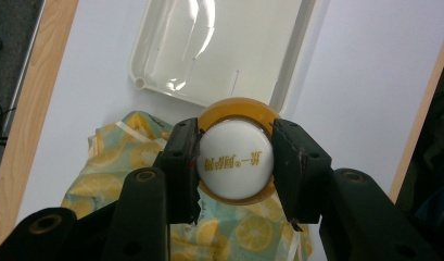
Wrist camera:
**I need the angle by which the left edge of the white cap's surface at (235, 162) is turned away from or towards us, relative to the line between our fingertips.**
away by 5 degrees

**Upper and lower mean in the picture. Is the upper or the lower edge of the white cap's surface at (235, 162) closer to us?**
upper

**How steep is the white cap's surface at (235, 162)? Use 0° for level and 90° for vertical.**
5 degrees

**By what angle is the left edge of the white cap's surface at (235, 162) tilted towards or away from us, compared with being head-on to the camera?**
0 degrees

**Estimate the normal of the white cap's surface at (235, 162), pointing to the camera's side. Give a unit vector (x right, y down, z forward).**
[-0.05, 0.07, -1.00]

